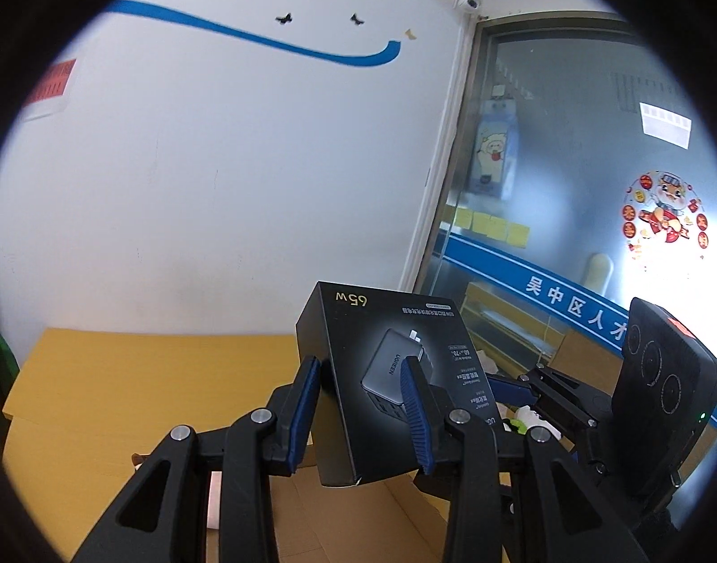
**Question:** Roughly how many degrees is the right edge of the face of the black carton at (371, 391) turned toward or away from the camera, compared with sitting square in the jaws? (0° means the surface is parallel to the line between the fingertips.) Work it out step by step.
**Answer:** Normal (right, down, forward): (0.40, -0.45, -0.80)
Line between the fingertips: (1.00, 0.01, 0.01)
Result: 23° away from the camera

